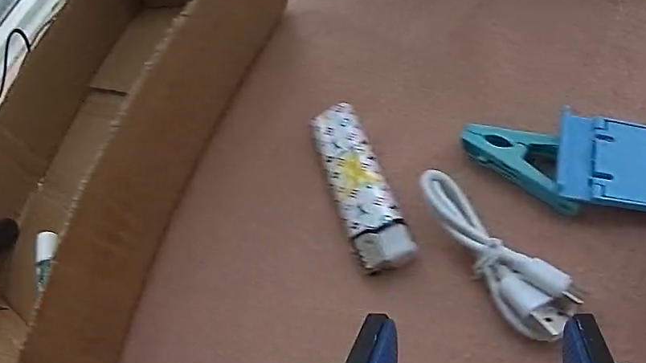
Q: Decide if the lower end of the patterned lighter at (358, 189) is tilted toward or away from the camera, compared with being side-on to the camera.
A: toward the camera
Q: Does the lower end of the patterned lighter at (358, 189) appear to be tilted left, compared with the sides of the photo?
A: no
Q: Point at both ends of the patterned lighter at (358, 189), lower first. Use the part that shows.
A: (393, 269) and (326, 108)
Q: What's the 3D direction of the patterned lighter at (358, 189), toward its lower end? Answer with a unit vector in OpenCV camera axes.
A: [0.29, 0.77, -0.56]
